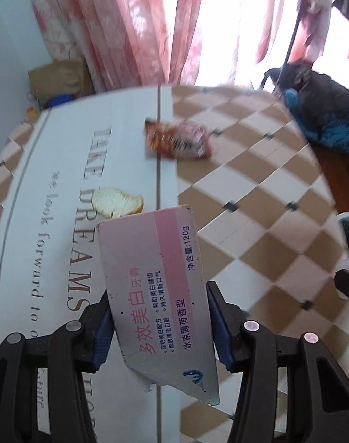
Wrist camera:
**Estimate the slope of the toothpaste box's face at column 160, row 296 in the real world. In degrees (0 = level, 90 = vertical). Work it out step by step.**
Normal (right, down, forward): [0.04, -0.11, -0.99]
Up: [-0.03, -0.40, -0.92]
Result: 17 degrees

